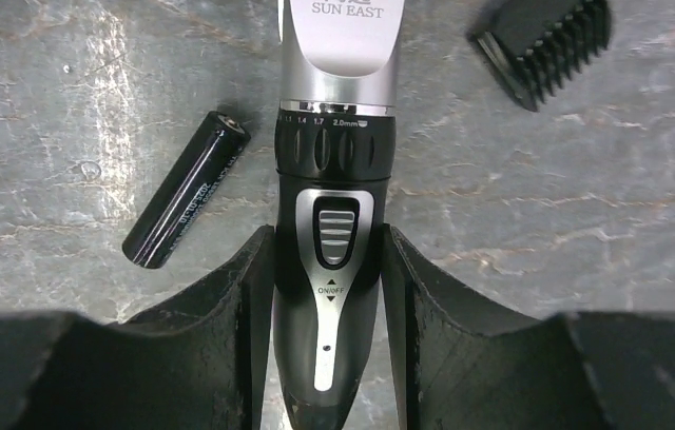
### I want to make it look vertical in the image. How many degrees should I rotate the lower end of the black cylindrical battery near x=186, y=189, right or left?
turn it 33 degrees right

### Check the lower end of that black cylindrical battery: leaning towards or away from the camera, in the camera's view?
away from the camera

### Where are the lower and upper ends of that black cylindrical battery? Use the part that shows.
x=137, y=264 and x=232, y=119

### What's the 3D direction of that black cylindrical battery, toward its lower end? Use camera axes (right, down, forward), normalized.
[-0.58, 0.78, 0.22]

